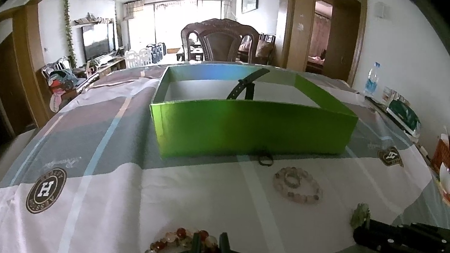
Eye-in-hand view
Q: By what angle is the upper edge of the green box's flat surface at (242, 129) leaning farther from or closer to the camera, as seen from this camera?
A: 33 degrees closer to the camera
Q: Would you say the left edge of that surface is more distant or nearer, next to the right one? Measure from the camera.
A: Nearer
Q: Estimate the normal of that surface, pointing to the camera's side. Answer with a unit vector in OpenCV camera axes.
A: (0.17, 0.52, -0.84)
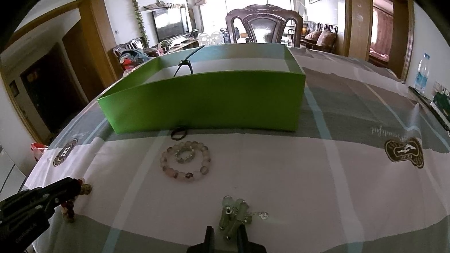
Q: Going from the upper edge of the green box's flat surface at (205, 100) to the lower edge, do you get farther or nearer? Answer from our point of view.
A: Farther
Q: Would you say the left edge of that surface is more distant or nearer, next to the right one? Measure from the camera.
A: More distant
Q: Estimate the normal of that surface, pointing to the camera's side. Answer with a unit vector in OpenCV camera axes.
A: (-0.19, 0.60, -0.78)
